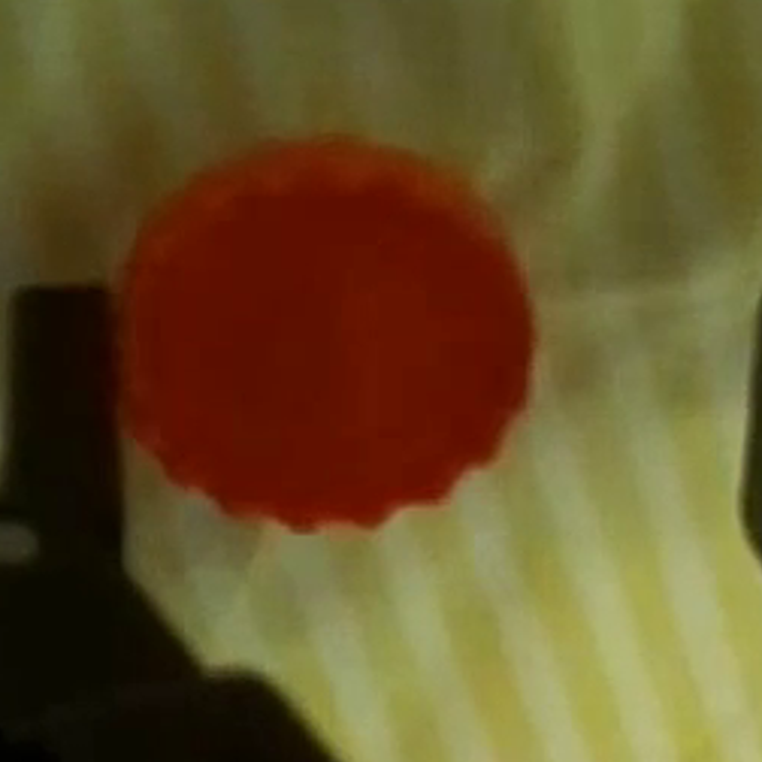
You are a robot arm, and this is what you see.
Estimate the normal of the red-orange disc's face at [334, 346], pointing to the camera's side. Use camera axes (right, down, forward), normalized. x=0.20, y=0.42, z=-0.88
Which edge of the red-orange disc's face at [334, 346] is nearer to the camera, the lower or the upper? the upper edge
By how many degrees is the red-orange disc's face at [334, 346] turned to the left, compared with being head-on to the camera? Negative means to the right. -12
